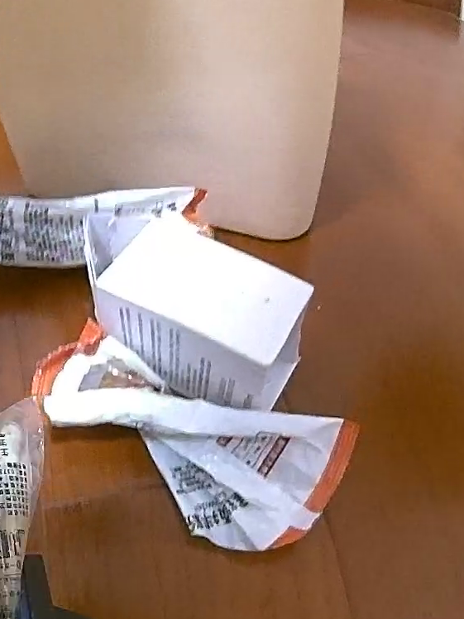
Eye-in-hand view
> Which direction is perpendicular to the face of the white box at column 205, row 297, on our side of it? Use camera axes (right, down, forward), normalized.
x=0.09, y=-0.66, z=-0.75
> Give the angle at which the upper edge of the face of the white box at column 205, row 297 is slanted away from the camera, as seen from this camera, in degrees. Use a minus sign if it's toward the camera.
43
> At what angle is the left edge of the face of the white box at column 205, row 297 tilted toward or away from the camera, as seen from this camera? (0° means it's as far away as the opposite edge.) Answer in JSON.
{"direction": "toward", "degrees": 4}
